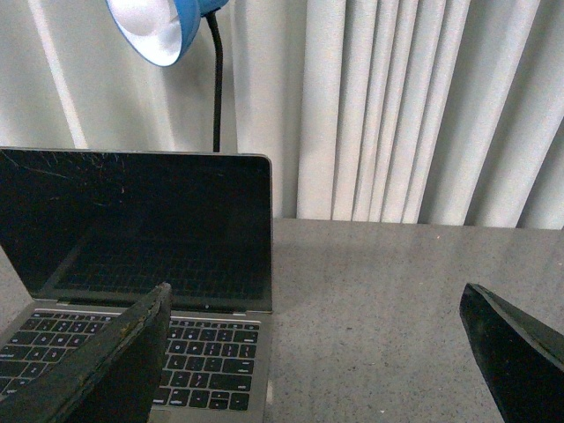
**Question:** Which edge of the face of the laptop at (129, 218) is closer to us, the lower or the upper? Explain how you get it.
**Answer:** Normal (right, down, forward): [-0.05, 0.60, -0.80]
Result: The upper edge

